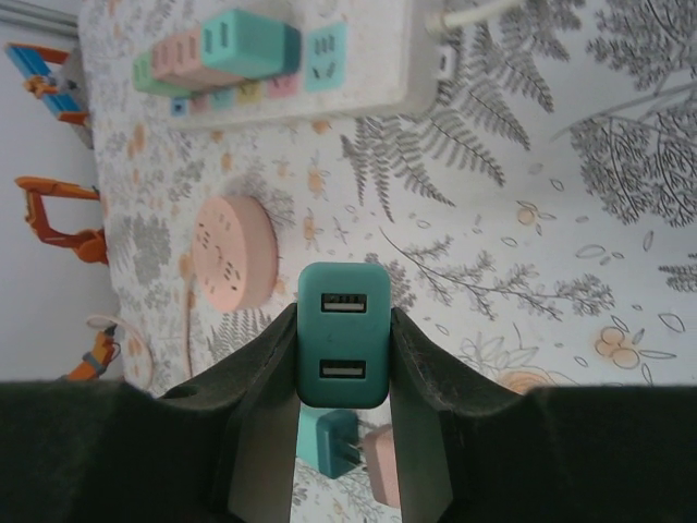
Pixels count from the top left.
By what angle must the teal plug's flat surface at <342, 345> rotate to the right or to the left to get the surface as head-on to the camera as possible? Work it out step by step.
Normal (right, down, forward): (0.01, 0.00, -1.00)
Result: 0 degrees
